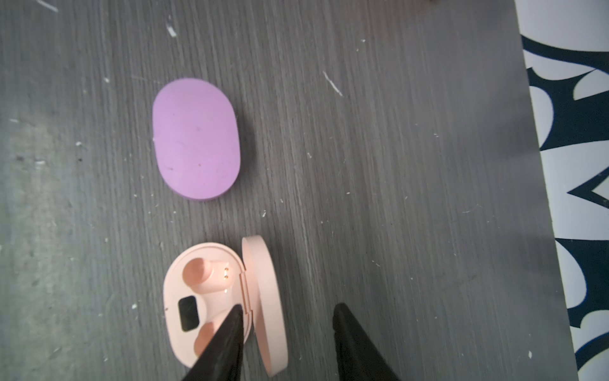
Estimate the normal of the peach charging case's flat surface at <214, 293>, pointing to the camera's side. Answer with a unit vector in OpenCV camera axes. (0.43, -0.13, -0.89)
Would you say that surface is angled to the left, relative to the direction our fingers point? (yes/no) No.
